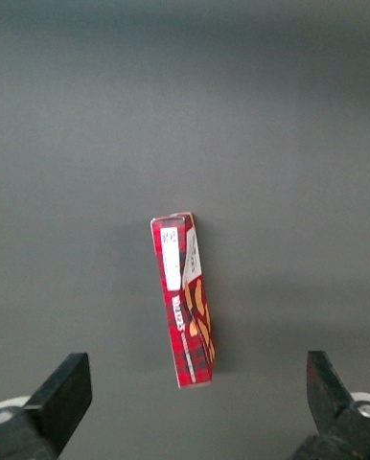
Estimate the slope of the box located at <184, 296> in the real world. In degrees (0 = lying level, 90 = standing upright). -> 2 degrees.
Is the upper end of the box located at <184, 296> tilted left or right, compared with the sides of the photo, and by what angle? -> 8 degrees left.
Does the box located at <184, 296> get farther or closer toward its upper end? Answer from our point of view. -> Closer.
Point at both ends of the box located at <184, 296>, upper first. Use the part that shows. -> <173, 214> and <196, 385>
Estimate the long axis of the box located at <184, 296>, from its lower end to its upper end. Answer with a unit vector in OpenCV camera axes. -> [-0.13, -0.98, -0.12]
